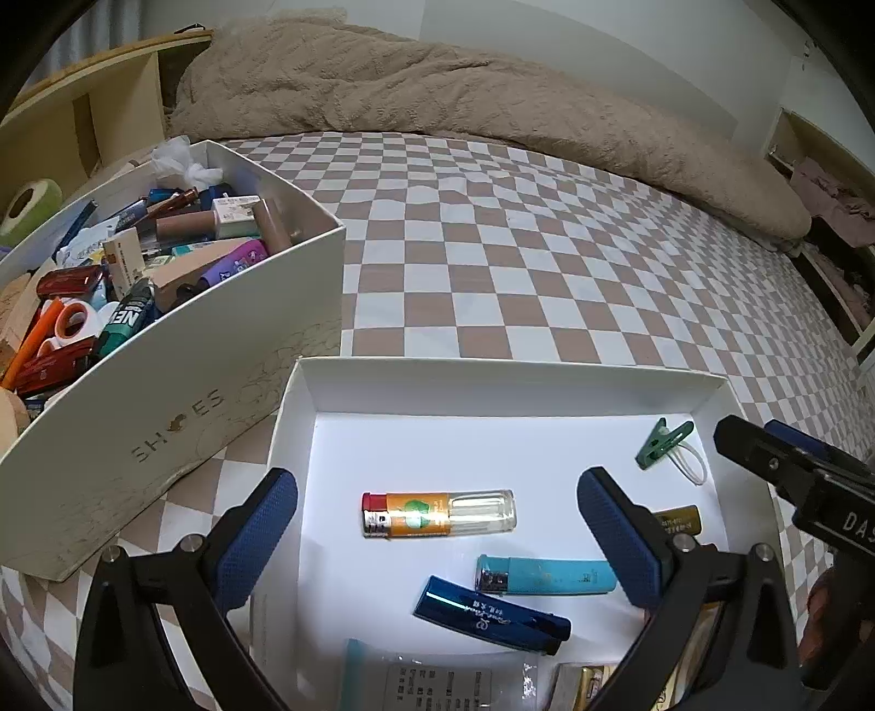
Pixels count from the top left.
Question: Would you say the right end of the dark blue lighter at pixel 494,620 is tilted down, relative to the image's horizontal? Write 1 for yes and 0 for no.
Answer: 1

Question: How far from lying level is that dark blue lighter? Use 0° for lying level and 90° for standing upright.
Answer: 2 degrees

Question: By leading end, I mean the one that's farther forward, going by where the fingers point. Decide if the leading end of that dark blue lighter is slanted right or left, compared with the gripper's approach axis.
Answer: left

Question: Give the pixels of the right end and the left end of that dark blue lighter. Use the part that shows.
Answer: 568,639 and 421,594

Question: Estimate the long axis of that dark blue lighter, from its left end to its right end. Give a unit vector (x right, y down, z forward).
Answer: x=0.91, y=0.36, z=-0.18

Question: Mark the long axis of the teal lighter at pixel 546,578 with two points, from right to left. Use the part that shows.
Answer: 617,573 and 475,576

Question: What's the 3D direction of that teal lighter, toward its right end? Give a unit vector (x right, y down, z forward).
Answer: x=0.99, y=0.16, z=0.01

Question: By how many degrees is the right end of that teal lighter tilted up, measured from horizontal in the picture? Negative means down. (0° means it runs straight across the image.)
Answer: 1

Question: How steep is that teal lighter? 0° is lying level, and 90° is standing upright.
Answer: 1 degree

